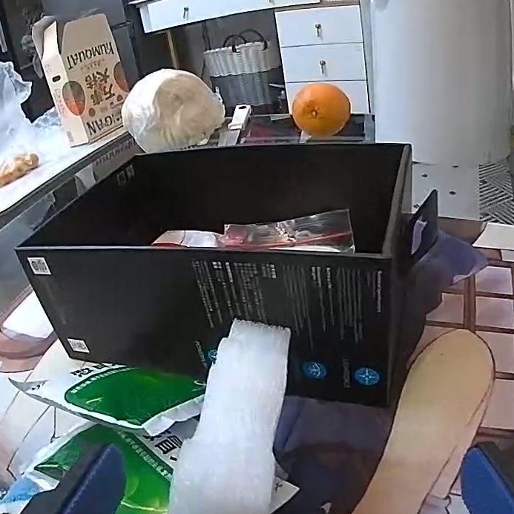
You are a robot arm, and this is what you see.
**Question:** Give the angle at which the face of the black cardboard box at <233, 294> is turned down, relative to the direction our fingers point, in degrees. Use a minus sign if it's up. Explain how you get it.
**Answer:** Normal (right, down, forward): (-0.33, 0.53, -0.78)
Fingers: (0.08, -0.11, 0.99)
Result: 27

